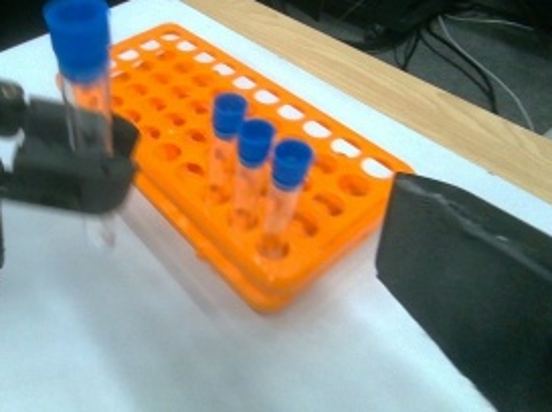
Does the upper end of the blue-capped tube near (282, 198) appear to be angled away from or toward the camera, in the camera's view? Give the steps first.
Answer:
Ends: upper (296, 139); lower (267, 258)
Axis, lower to upper (right, down, forward): x=0.14, y=-0.60, z=-0.79
Result: Toward.
